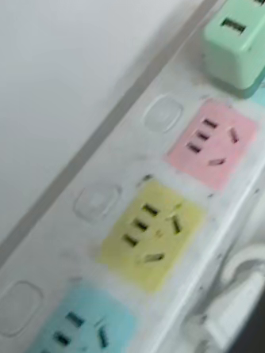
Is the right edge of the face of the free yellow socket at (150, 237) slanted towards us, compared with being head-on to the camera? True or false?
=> True
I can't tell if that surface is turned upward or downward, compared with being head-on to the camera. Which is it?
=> Up
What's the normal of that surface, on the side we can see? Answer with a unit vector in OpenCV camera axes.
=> x=-0.26, y=-0.35, z=-0.90
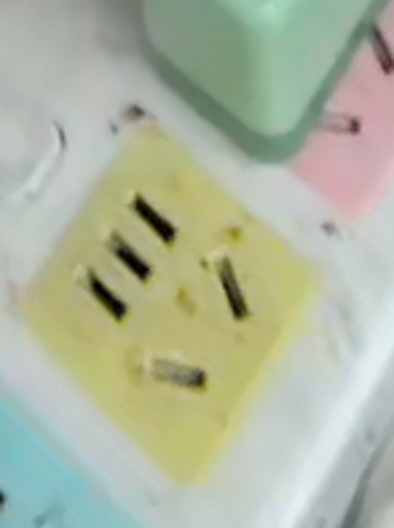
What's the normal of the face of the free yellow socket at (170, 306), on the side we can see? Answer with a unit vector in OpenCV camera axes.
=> x=-0.07, y=-0.31, z=-0.95
